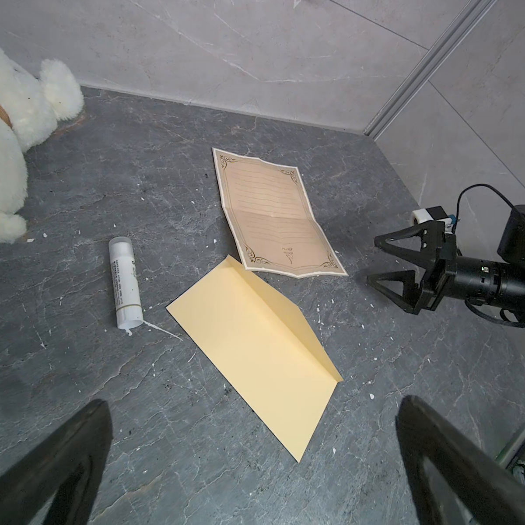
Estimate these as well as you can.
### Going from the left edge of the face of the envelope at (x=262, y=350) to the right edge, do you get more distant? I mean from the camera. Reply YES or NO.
YES

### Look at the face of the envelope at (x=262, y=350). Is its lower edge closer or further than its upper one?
closer

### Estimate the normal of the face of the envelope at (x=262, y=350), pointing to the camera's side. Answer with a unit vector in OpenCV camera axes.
(0.44, -0.50, -0.75)

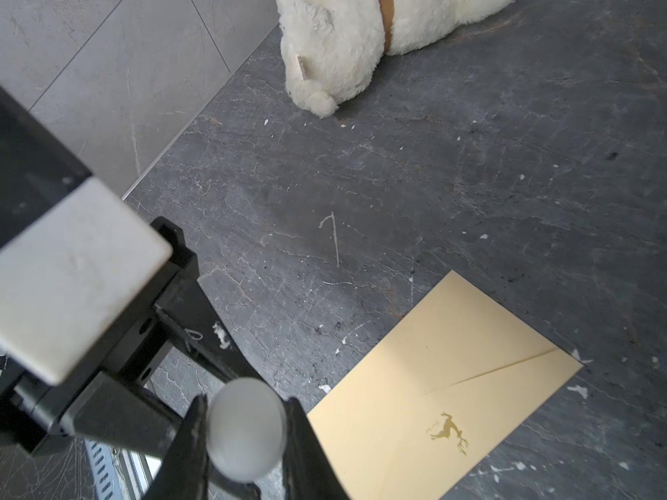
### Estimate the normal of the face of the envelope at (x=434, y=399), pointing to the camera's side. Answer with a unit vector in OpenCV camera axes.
(-0.17, -0.34, -0.93)

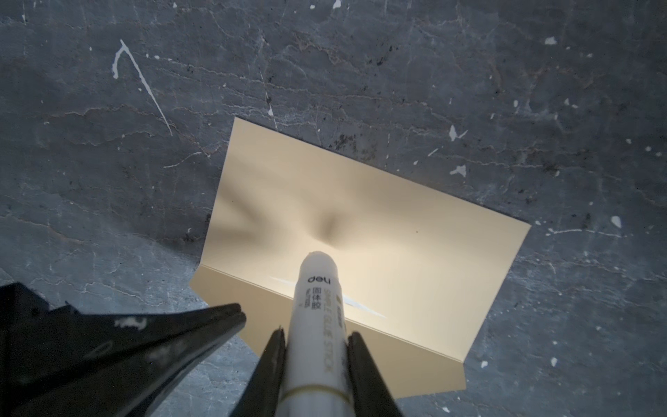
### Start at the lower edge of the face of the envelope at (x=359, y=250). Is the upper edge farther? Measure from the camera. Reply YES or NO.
NO

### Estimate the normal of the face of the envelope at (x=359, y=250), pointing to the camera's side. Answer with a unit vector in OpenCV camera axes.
(-0.01, 0.15, -0.99)

